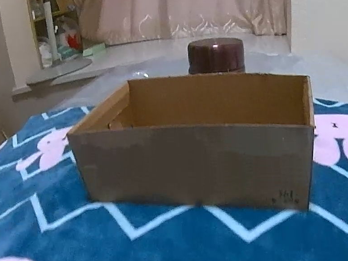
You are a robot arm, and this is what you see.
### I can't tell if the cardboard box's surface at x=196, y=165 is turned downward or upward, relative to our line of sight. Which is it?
Downward

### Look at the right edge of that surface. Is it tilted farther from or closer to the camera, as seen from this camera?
Closer to the camera

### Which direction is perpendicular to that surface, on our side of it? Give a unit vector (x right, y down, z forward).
x=-0.29, y=0.45, z=-0.85

